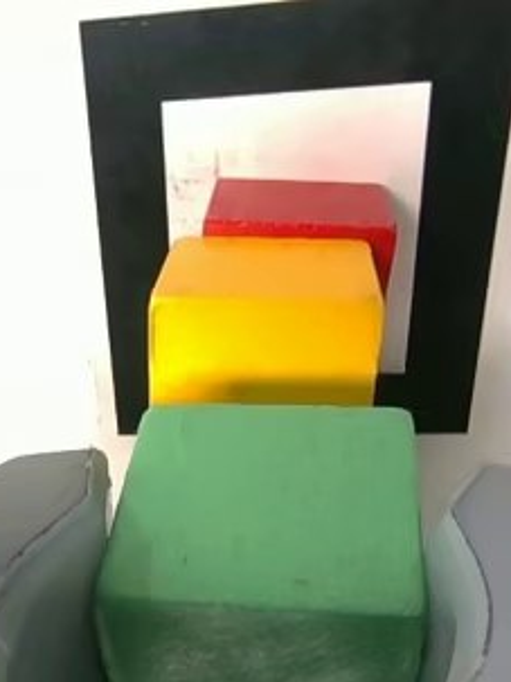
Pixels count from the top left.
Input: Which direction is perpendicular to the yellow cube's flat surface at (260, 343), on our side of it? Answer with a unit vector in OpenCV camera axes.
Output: x=-0.07, y=0.30, z=-0.95
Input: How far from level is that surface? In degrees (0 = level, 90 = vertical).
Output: 4°.
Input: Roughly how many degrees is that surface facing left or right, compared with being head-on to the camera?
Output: Left by 4°.
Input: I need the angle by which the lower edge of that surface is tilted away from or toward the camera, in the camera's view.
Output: Away from the camera by 17°.
